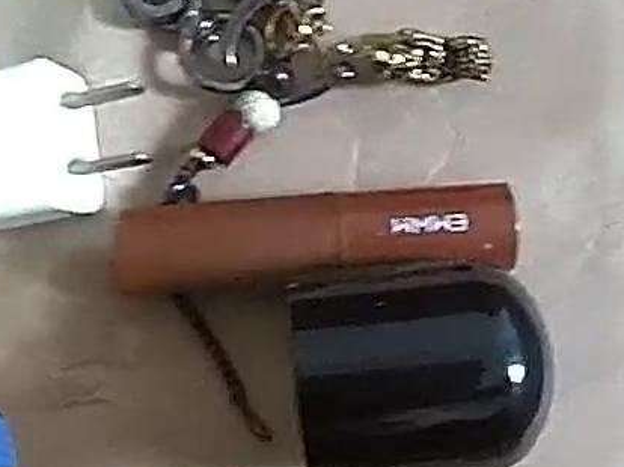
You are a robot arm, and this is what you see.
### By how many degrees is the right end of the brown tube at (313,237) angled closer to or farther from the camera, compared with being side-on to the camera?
Closer to the camera by 7°.

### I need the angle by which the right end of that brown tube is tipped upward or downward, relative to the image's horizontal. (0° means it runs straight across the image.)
Upward by 6°.

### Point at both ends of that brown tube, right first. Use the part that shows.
(517,215) and (110,255)

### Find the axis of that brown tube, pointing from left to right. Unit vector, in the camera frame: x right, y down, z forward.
[0.99, -0.10, -0.12]

